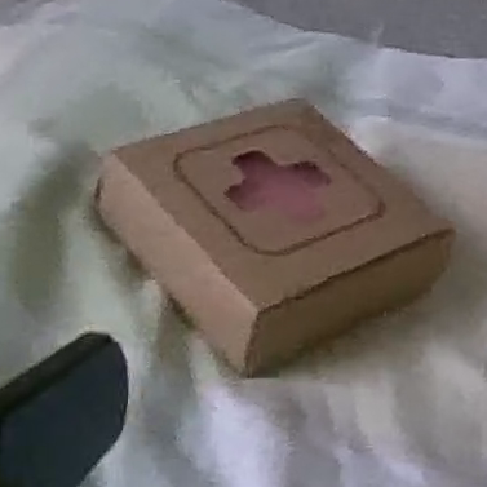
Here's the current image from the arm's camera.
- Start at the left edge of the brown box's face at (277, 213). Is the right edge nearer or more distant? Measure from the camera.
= more distant
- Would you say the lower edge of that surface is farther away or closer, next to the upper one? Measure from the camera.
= closer
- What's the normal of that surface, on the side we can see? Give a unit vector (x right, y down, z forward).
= (0.10, -0.73, -0.68)
